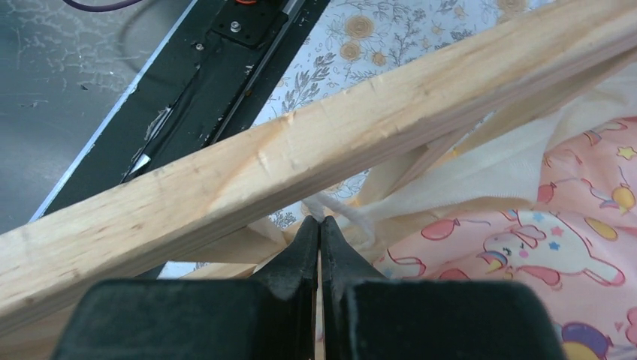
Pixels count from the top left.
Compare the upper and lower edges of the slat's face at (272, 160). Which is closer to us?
Lower
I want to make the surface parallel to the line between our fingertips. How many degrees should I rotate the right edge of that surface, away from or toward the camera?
Turn it 2 deg toward the camera
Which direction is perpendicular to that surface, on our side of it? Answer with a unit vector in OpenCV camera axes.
(0.01, -0.25, -0.97)
